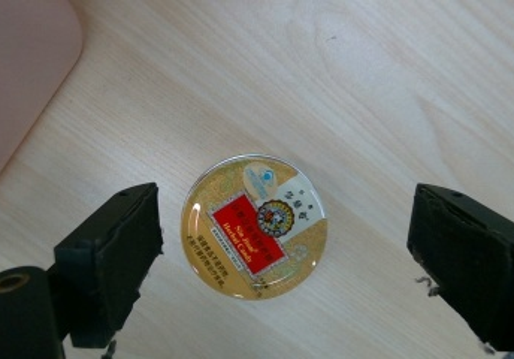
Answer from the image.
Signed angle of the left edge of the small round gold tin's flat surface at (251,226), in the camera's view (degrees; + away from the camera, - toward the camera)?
-4
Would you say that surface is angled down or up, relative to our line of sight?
down
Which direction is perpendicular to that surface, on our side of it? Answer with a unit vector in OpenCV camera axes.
[0.08, 0.12, -0.99]
